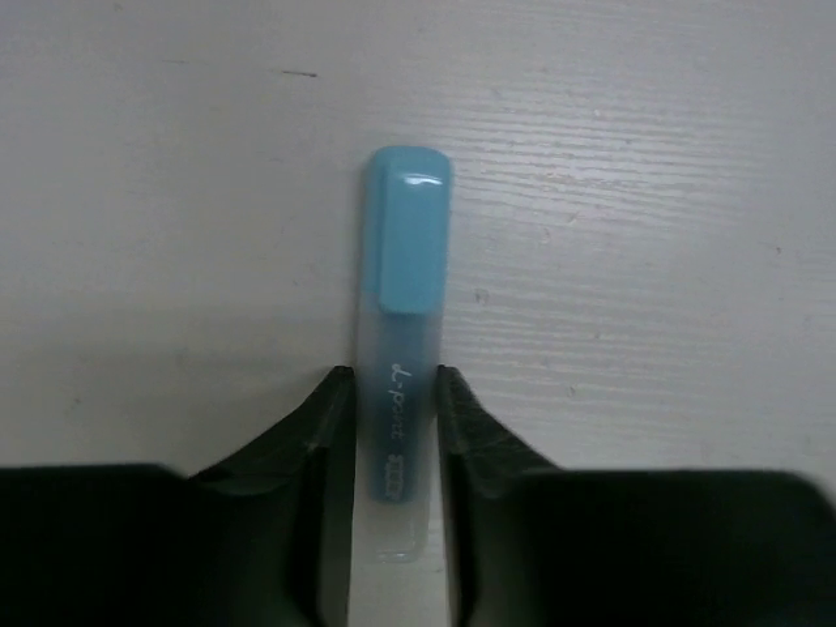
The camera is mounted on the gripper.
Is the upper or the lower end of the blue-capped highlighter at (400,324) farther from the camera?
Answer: Lower.
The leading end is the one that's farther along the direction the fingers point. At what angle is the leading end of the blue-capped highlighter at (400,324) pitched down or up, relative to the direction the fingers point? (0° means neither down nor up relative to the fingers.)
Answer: Up by 46°.
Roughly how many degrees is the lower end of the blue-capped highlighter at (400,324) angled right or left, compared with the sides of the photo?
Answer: Left by 2°.
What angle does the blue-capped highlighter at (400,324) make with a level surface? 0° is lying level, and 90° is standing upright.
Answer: 3°.
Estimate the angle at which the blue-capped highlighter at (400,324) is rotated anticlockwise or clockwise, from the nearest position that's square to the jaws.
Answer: Clockwise by 4°.
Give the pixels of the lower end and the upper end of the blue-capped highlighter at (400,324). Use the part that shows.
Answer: (393,503) and (407,146)
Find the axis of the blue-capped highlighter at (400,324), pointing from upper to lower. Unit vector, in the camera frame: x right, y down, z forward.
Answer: x=-0.04, y=0.99, z=0.10
